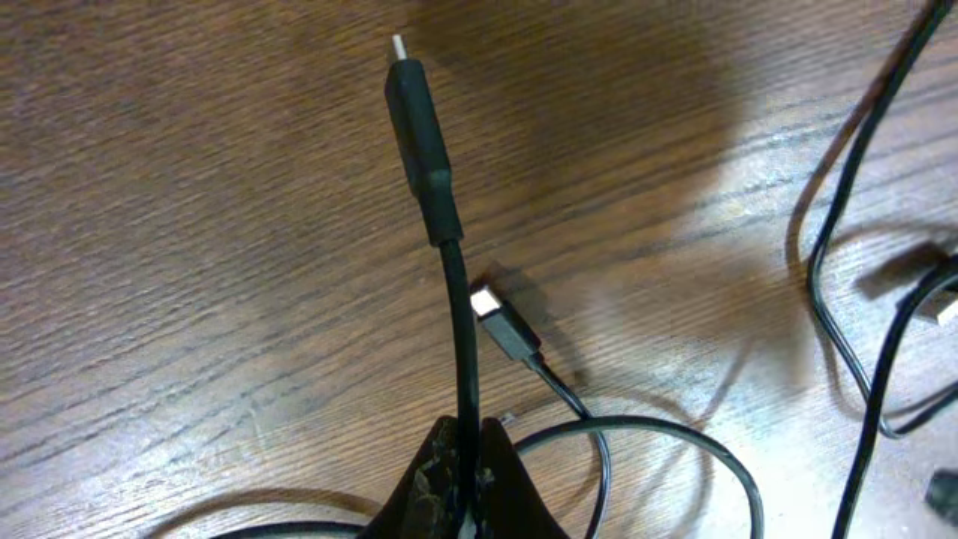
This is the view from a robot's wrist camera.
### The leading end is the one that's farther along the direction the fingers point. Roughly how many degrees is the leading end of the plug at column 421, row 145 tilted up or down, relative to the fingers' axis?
Up by 57 degrees

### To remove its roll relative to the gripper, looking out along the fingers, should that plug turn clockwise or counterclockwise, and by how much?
Turn it clockwise by 18 degrees

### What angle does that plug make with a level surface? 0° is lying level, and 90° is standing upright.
30 degrees

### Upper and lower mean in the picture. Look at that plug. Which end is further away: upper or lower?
The upper end

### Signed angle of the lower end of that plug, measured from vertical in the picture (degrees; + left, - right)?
-15

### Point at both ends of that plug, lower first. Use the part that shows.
column 447, row 243 and column 393, row 36

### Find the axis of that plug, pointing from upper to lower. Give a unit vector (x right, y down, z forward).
x=0.26, y=0.96, z=-0.12

